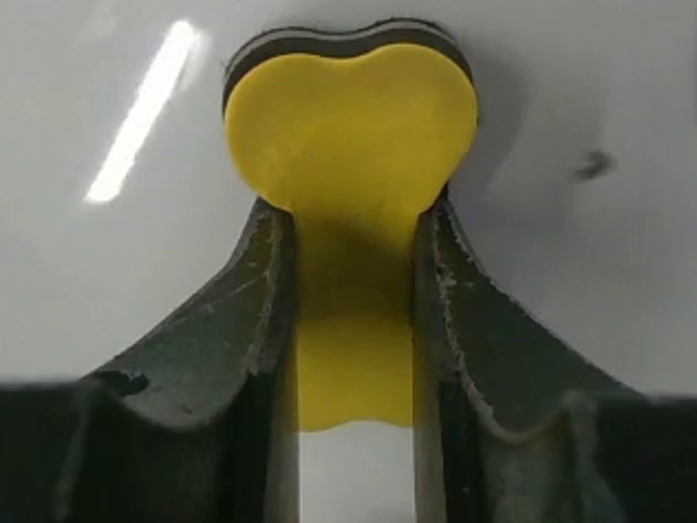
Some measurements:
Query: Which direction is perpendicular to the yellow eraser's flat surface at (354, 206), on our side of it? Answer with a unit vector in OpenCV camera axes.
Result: (0.04, 0.50, -0.87)
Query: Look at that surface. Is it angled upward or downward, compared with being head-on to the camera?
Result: downward
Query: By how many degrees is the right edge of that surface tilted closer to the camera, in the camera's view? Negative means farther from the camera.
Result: -3
